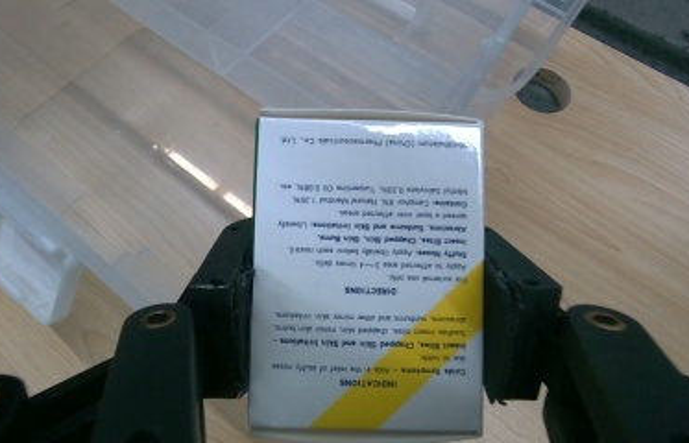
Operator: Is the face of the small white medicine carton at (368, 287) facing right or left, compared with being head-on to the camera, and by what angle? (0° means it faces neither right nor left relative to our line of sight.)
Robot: Right by 6°.
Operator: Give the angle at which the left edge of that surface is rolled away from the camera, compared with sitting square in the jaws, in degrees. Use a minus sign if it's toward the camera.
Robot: 1
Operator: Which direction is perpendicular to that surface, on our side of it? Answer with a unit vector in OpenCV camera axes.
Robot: x=0.05, y=-0.09, z=-0.99
